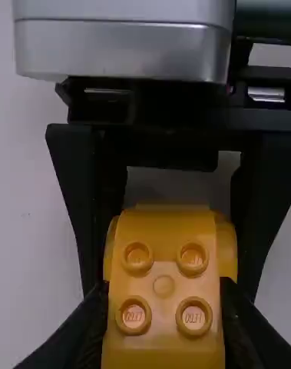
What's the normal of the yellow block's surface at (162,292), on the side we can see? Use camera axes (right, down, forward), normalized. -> [-0.10, -0.48, -0.87]
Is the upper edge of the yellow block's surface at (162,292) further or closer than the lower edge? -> further
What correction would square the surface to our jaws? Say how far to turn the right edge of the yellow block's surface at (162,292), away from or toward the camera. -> turn it away from the camera by 2 degrees
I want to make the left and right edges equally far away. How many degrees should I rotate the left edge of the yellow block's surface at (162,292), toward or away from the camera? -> turn it toward the camera by 3 degrees
